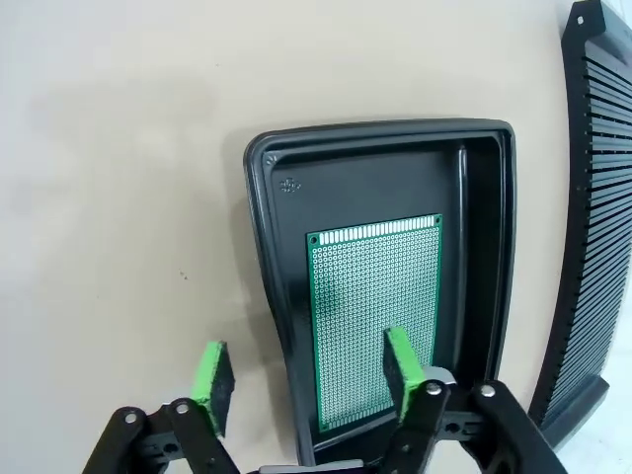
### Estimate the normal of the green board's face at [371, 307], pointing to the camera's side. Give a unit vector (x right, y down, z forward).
(0.41, 0.20, -0.89)

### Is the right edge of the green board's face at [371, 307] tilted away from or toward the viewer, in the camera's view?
Away.

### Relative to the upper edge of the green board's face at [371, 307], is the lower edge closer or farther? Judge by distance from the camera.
Farther.

